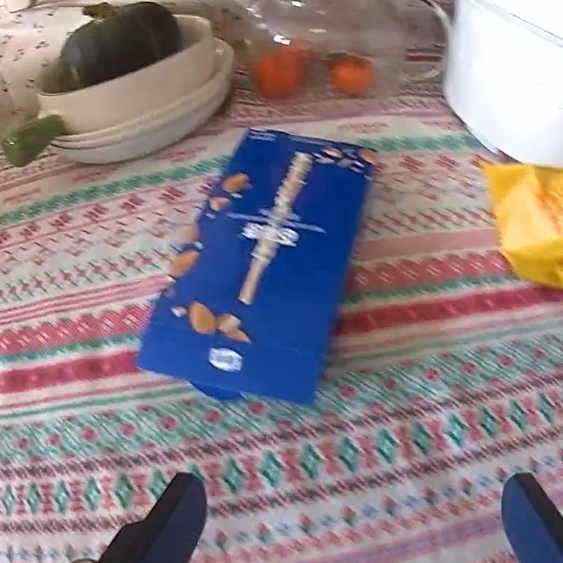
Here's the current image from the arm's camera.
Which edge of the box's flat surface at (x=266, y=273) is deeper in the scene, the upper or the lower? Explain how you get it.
Normal (right, down, forward): x=-0.03, y=-0.59, z=-0.81
Result: the upper edge
